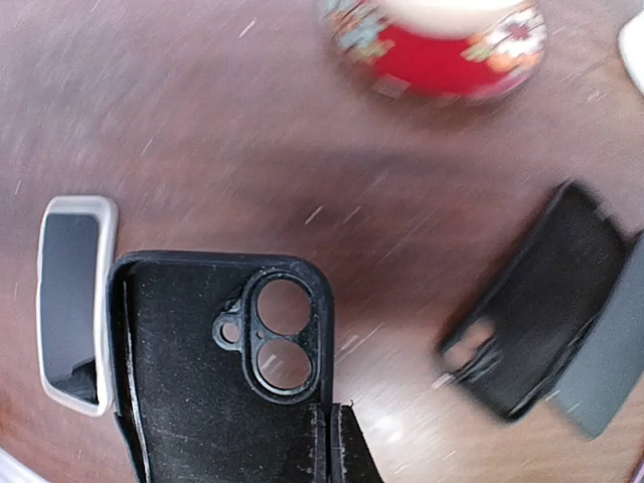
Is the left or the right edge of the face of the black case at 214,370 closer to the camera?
The right edge
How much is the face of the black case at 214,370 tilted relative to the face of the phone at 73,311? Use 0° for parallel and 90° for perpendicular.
4 deg
